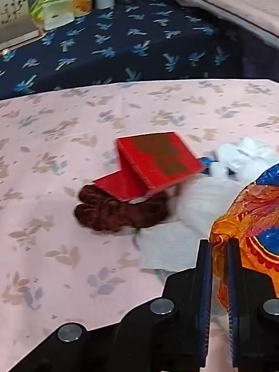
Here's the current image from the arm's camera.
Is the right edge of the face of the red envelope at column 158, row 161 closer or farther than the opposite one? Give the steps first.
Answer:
Normal (right, down, forward): (0.51, -0.61, -0.61)
Result: farther
